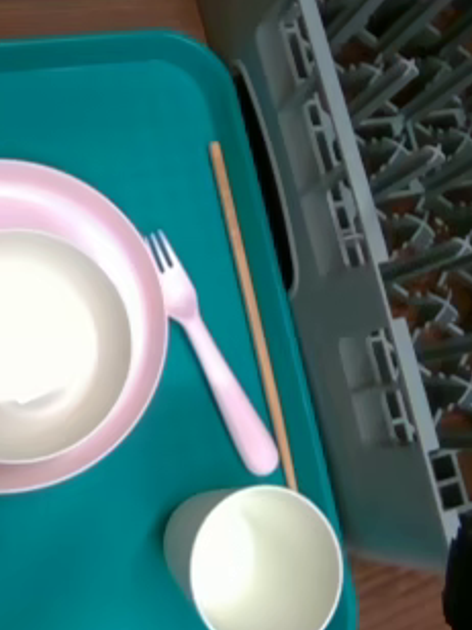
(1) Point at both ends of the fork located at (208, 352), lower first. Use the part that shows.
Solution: (268, 473) and (150, 235)
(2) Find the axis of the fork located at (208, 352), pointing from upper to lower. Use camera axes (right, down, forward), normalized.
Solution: [0.45, 0.90, 0.01]
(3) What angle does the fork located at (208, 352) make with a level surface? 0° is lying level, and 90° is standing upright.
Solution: 1°
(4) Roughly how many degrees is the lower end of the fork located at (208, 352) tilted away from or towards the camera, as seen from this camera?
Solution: 2° away
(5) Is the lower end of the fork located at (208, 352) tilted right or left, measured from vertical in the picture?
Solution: Right
